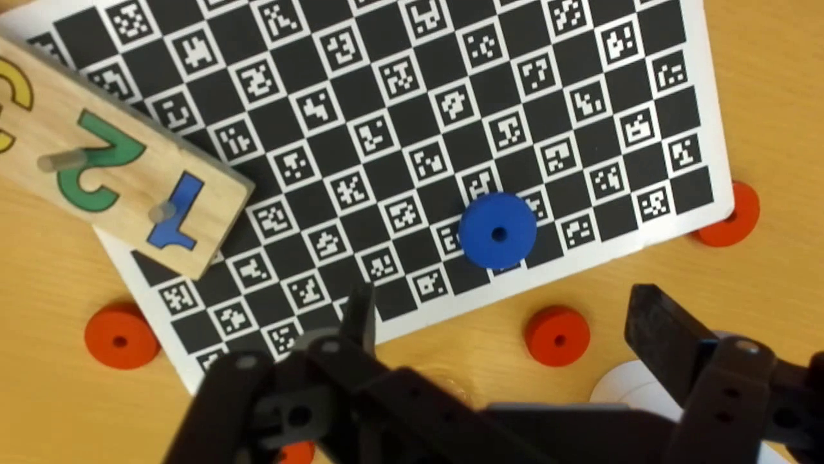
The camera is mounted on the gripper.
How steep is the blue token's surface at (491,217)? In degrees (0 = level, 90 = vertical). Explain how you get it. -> Normal (right, down, forward): x=0.06, y=0.25, z=-0.97
Up: x=0.06, y=0.27, z=-0.96
Result: 1 degree
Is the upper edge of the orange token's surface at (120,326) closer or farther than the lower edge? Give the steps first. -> Normal (right, down, forward): x=0.08, y=0.31, z=-0.95
Result: closer
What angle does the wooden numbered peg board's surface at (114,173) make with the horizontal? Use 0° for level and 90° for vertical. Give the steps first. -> Normal (right, down, forward): x=0.03, y=0.30, z=-0.95
Up: x=0.06, y=0.27, z=-0.96
Result: 2 degrees
